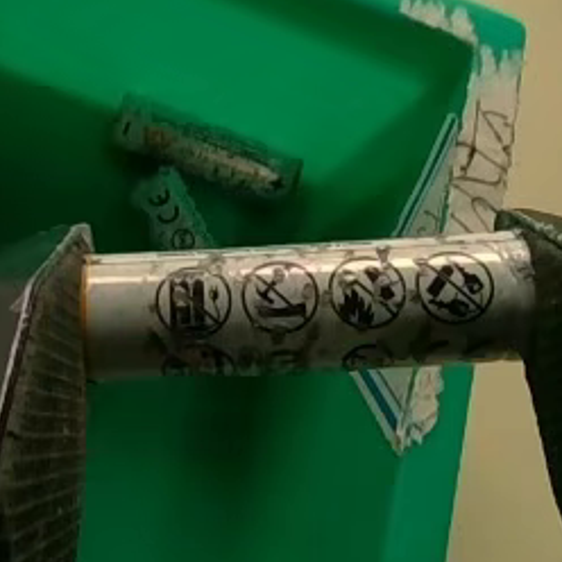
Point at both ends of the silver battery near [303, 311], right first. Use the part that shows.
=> [534, 296] and [84, 325]
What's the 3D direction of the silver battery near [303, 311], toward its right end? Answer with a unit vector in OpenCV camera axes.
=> [1.00, -0.07, 0.03]
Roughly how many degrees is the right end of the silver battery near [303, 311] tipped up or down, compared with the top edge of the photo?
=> 4 degrees up
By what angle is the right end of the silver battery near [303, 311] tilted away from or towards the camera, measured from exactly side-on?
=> 3 degrees away from the camera
